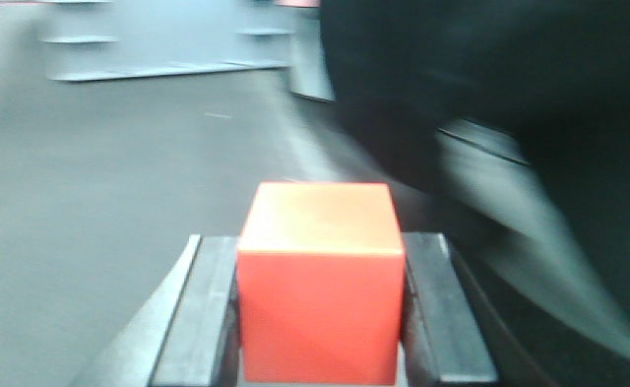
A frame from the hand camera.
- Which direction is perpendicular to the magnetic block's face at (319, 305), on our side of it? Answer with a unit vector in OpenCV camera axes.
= x=-0.05, y=0.43, z=-0.90
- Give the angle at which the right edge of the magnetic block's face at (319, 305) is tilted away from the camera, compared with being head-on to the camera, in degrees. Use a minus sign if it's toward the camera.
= -3
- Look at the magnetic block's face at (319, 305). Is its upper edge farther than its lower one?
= No.
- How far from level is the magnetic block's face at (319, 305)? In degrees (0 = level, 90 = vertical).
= 82°.
